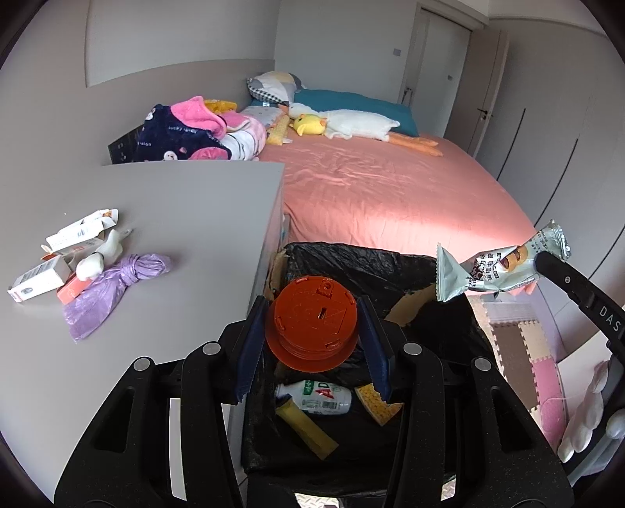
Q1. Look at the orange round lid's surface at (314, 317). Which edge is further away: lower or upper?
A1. The upper edge.

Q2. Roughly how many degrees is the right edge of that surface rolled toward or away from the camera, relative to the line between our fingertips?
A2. 1° away from the camera.

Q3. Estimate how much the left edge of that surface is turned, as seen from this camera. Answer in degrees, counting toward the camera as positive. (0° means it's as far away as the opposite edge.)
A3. 2

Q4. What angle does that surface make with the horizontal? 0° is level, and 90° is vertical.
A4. 11°.

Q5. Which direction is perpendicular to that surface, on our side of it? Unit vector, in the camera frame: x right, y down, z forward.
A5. [0.03, -0.55, -0.83]

